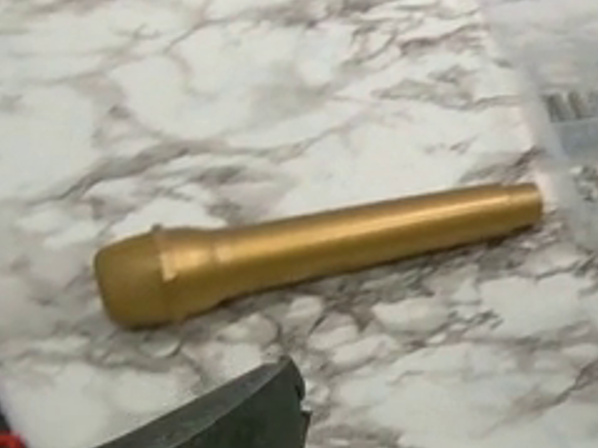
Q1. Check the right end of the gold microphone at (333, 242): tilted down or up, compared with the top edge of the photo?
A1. Up

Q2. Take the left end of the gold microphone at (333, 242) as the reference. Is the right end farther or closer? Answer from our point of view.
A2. Farther

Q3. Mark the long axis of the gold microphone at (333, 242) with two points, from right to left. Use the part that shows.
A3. (542, 200) and (99, 290)

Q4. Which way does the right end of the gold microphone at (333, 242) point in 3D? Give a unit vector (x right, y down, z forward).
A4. [0.96, -0.20, 0.17]

